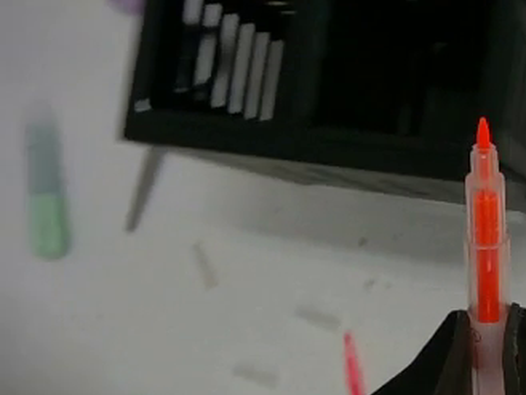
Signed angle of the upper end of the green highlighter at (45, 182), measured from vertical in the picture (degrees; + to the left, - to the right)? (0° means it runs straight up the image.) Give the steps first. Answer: Ends: upper (40, 104); lower (49, 258)
Result: 3
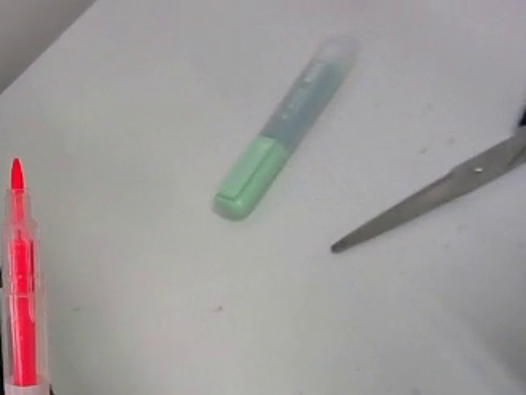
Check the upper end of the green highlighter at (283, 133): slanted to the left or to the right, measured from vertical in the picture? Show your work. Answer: Ends: upper (351, 37); lower (223, 217)
Result: To the right
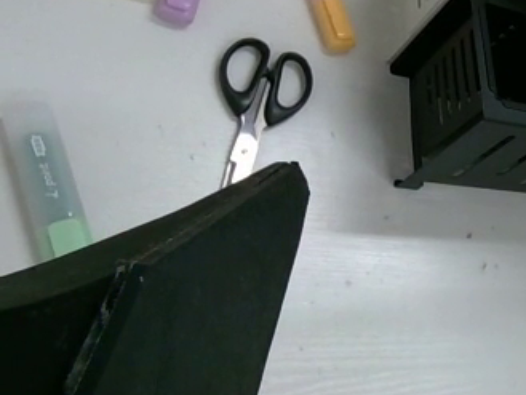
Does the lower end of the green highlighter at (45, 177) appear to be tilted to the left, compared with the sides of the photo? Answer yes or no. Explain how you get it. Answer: Ends: lower (65, 255); upper (25, 99)
Result: No
